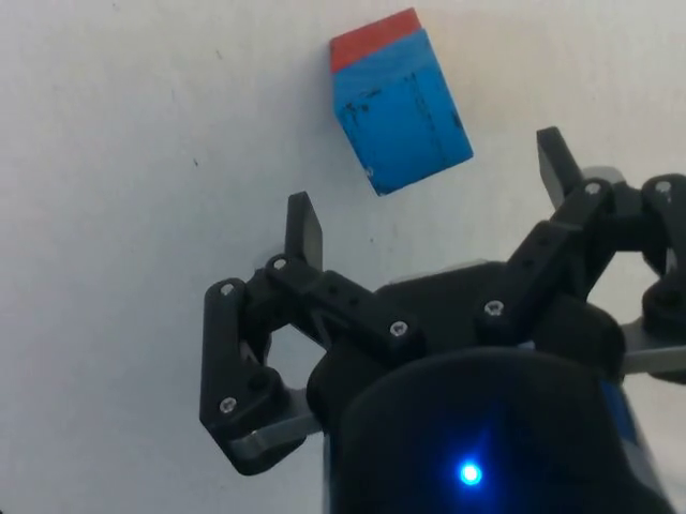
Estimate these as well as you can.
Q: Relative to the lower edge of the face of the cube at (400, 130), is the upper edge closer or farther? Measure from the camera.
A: closer
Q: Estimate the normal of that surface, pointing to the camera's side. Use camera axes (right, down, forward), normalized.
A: x=-0.01, y=0.54, z=-0.84
